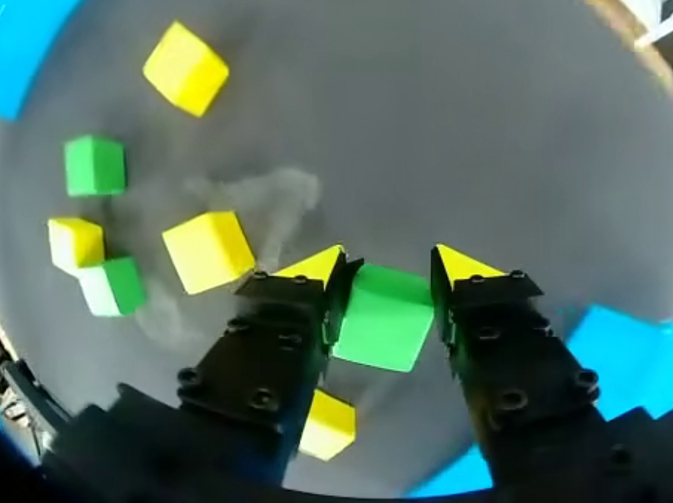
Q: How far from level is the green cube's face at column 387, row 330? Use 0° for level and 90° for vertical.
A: 3 degrees
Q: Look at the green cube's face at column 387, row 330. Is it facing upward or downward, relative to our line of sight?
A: downward
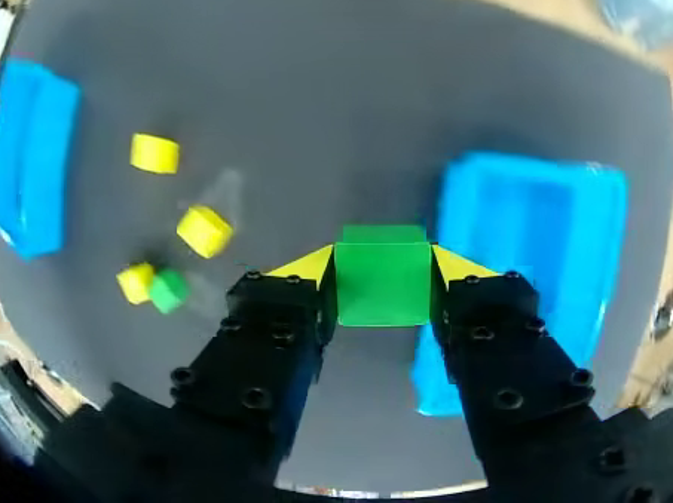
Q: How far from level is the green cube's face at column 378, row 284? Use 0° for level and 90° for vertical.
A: 9 degrees
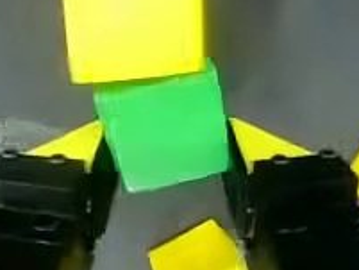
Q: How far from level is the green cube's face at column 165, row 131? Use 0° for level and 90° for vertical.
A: 10 degrees
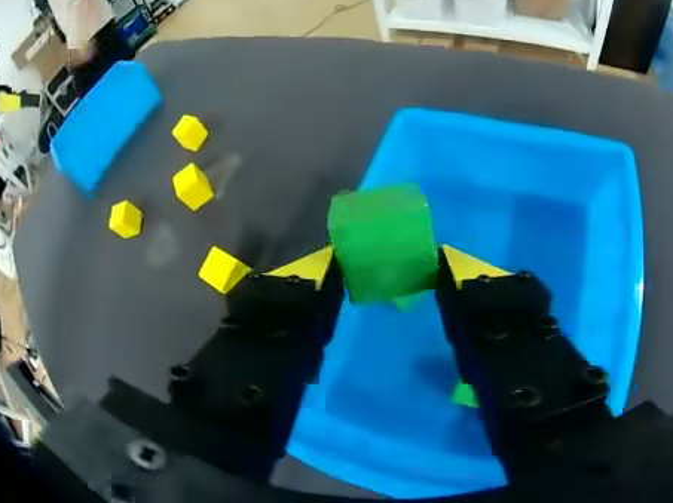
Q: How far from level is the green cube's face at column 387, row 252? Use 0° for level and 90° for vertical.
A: 49 degrees
